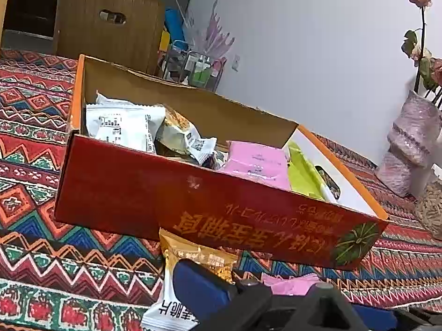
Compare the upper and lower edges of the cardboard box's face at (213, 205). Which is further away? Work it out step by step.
Normal (right, down, forward): (0.28, 0.55, -0.79)
Result: lower
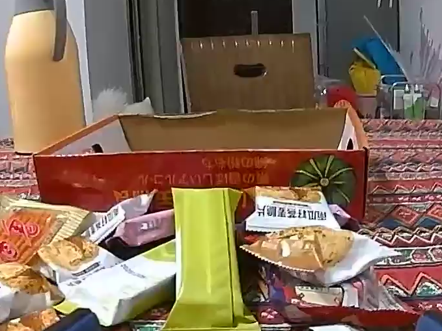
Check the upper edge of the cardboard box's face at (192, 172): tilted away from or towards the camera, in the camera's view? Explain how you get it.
Normal (right, down, forward): (-0.18, 0.31, -0.93)
Result: towards
